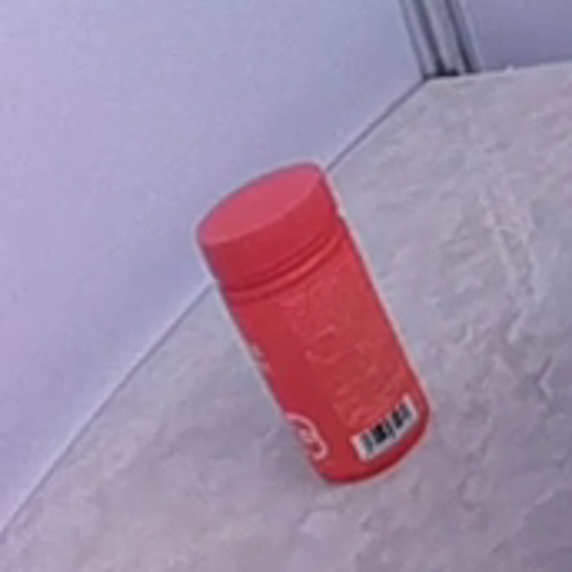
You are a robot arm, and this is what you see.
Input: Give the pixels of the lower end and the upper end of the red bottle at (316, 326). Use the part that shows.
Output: (386, 467) and (253, 181)
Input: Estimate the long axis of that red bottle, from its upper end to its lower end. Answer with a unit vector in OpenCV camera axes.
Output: [0.42, 0.84, 0.35]
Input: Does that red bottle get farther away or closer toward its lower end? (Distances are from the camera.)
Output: Farther away
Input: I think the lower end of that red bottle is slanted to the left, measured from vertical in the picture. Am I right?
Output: No
